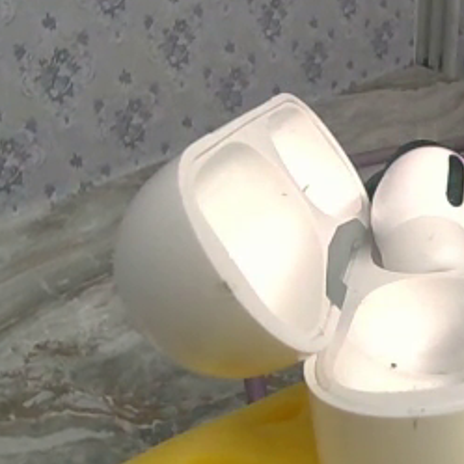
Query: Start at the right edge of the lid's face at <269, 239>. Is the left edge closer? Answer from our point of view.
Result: Yes.
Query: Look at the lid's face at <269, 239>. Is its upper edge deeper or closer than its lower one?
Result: Deeper.
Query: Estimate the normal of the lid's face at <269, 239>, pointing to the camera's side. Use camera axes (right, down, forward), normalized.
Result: x=0.78, y=-0.48, z=-0.40
